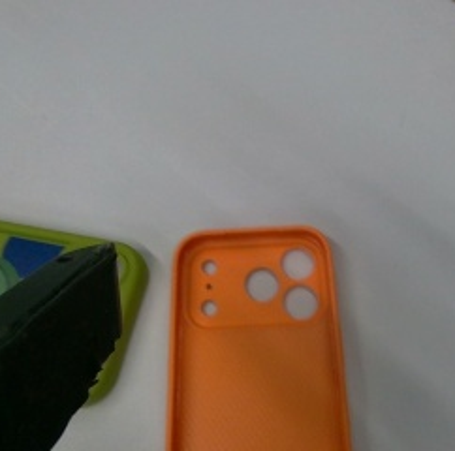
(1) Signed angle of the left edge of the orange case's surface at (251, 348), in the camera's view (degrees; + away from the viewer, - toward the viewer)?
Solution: 6
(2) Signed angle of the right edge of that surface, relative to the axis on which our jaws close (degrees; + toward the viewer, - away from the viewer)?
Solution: 3
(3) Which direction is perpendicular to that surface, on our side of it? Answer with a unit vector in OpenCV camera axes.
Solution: x=-0.15, y=-0.41, z=-0.90
